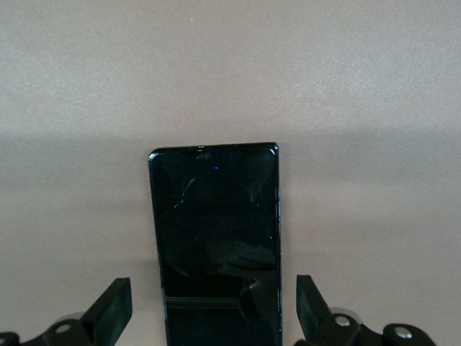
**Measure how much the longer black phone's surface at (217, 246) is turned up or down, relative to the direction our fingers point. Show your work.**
Normal (right, down, forward): x=0.02, y=0.16, z=-0.99
Fingers: x=0.01, y=-0.08, z=1.00
Result: Down by 5°

